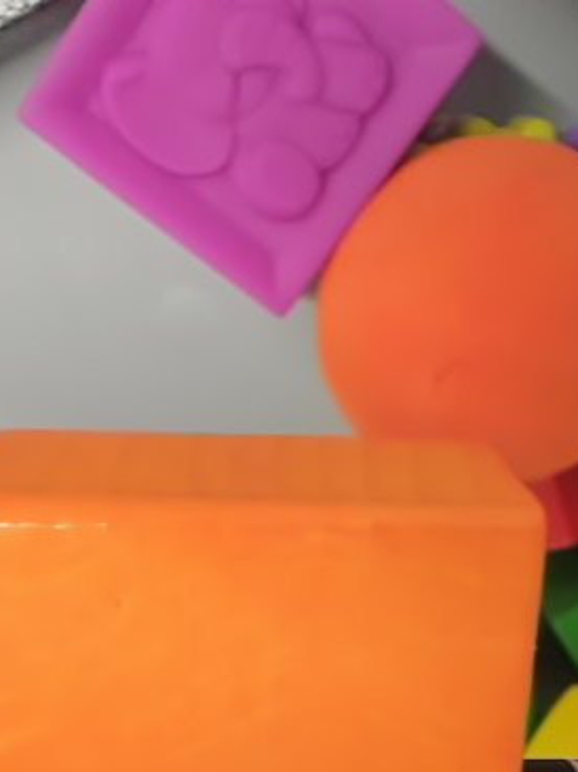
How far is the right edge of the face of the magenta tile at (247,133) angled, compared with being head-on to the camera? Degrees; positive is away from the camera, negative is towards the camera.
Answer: 4
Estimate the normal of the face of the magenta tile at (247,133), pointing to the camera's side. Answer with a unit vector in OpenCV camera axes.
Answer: [0.10, 0.13, -0.99]
